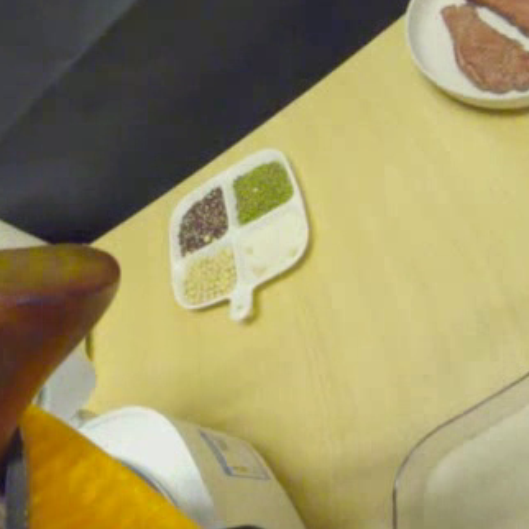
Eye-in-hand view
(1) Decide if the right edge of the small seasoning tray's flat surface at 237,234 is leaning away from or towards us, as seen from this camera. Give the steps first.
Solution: Normal (right, down, forward): (-0.53, -0.42, -0.74)
Result: Towards us
